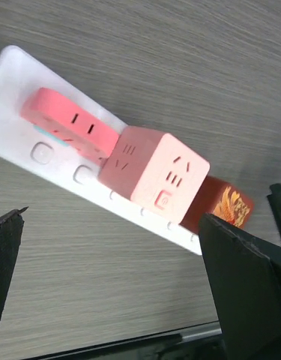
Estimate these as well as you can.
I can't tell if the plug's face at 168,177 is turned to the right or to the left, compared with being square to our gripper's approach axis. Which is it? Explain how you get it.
Normal (right, down, forward): [0.51, 0.25, -0.82]
Fingers: [-0.05, -0.77, 0.64]
Result: right
